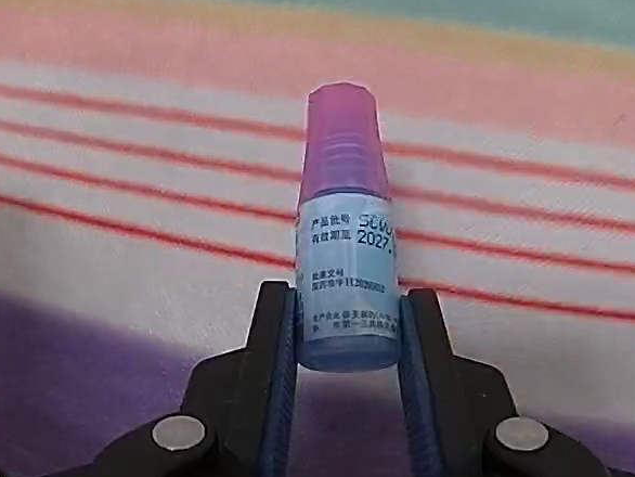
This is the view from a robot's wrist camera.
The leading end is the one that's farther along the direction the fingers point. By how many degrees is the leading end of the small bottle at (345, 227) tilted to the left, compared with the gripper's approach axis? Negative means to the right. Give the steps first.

Ends: upper (341, 83); lower (349, 370)
Axis, lower to upper (right, down, forward): [0.00, -0.86, 0.51]
Fingers: [0.03, -0.40, 0.91]
Result: 1

